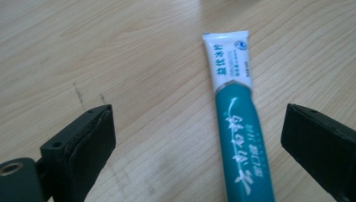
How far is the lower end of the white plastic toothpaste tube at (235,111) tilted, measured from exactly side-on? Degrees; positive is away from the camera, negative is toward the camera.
-29
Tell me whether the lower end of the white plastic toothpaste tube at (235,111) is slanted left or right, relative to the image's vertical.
Right.
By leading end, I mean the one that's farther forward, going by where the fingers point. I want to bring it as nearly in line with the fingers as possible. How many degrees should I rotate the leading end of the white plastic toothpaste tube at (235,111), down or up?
Turn it down by 44 degrees.
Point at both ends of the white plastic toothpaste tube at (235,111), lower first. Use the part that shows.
(249,201) and (222,29)
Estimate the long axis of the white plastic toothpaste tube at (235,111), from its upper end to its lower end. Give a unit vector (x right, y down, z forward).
x=-0.01, y=0.88, z=-0.47
